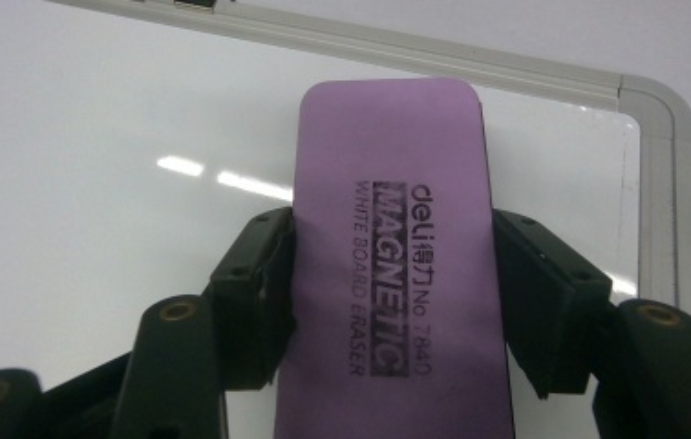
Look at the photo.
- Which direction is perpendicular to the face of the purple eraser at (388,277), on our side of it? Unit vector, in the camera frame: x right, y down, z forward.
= (-0.10, -0.26, -0.96)
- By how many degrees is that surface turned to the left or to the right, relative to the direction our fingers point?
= 6 degrees to the left
